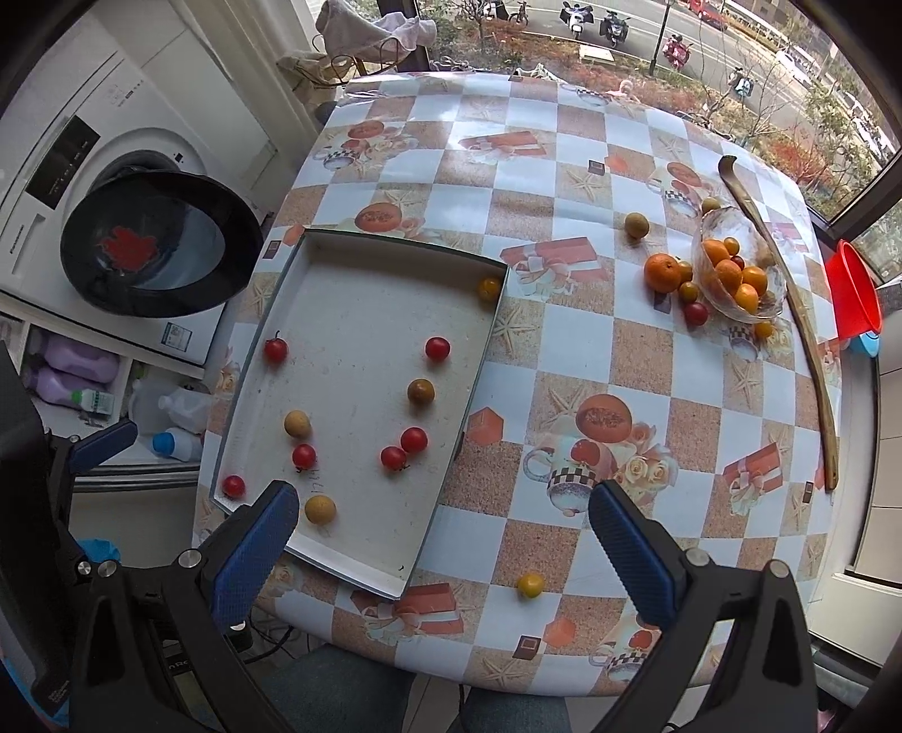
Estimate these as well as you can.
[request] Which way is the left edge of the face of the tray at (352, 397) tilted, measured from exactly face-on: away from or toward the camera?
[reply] Away from the camera
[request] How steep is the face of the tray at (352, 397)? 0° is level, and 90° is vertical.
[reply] 0 degrees
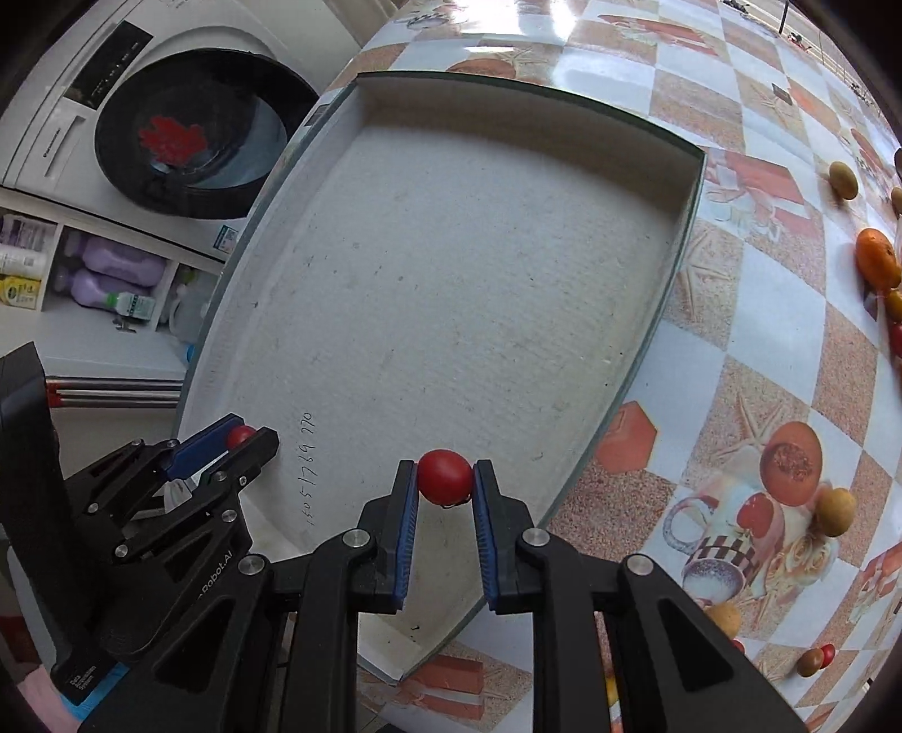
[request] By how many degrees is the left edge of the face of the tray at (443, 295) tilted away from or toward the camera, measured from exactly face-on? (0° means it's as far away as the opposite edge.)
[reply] Away from the camera by 19 degrees
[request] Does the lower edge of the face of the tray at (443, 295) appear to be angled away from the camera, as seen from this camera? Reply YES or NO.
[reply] NO
